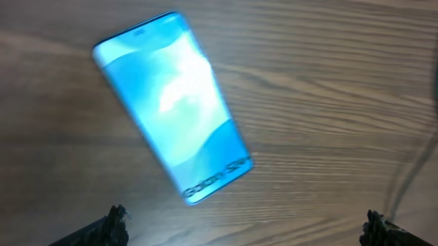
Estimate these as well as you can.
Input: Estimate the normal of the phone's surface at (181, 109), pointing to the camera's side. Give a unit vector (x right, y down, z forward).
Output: (0.26, 0.13, -0.96)
